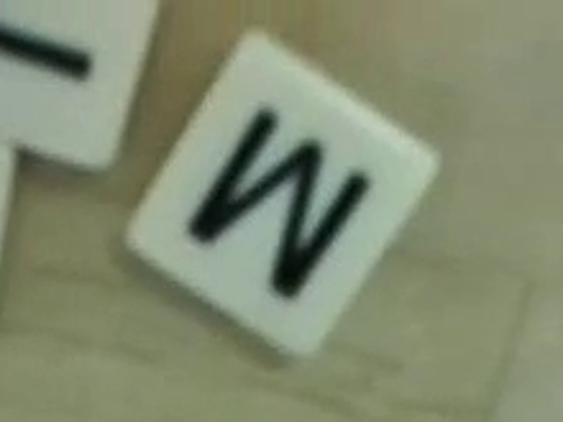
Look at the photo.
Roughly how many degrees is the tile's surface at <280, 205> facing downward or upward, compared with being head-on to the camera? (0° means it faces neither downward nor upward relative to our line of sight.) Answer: down by 8 degrees
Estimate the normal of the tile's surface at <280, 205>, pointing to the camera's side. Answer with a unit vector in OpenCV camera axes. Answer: [0.00, 0.13, -0.99]
